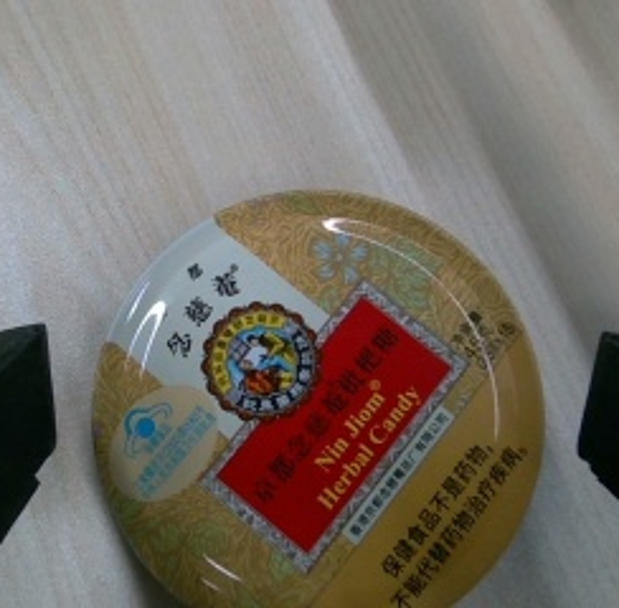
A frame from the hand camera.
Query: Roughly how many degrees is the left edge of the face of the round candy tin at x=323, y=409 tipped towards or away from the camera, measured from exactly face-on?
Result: 7 degrees towards the camera.
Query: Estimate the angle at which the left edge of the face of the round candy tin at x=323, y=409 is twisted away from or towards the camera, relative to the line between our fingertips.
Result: 0 degrees.
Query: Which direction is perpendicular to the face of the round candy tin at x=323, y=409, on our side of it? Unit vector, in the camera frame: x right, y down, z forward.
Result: [0.09, -0.12, -0.99]
